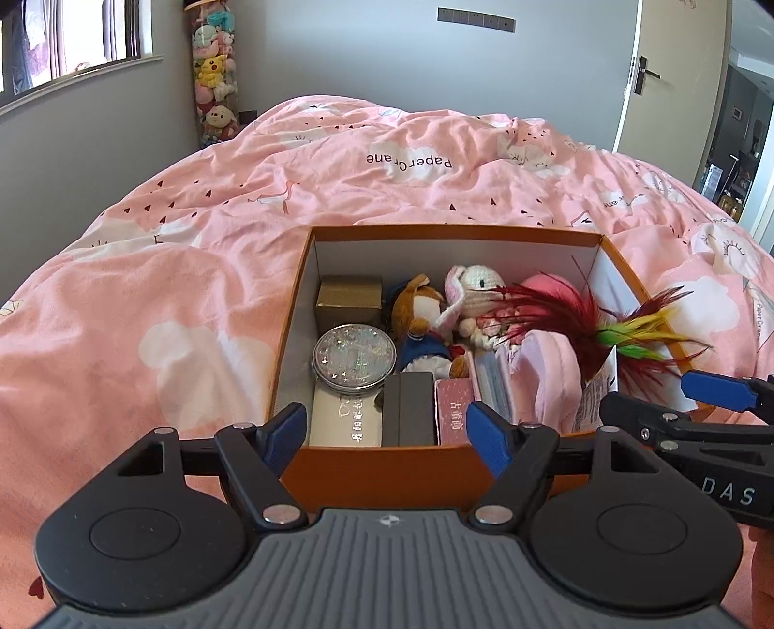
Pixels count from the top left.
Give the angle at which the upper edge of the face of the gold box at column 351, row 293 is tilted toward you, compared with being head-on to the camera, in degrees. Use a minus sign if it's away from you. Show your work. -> Normal (right, down, forward): [0.03, -0.69, -0.72]
Result: -47
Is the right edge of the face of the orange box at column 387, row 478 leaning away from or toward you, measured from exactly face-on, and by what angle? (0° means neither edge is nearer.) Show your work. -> Normal (right, down, forward): [0.00, 0.66, -0.75]
Result: 0 degrees.
